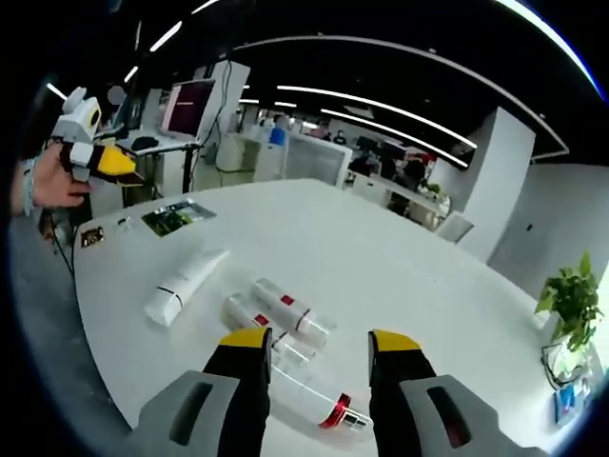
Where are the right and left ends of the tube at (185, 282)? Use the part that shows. (224, 247) and (149, 318)
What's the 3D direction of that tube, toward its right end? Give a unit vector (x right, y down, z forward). x=0.12, y=-0.29, z=0.95
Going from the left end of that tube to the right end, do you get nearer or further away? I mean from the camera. further away
